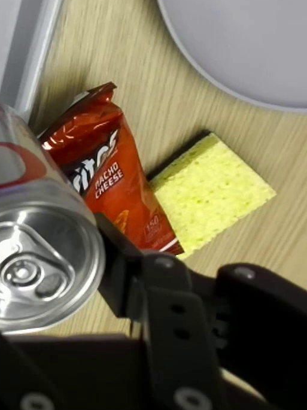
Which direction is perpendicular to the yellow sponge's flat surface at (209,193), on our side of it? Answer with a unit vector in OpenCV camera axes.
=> x=0.35, y=0.56, z=-0.75
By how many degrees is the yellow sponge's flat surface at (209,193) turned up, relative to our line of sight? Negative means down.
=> -37
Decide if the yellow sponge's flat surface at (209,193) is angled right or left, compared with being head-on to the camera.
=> right
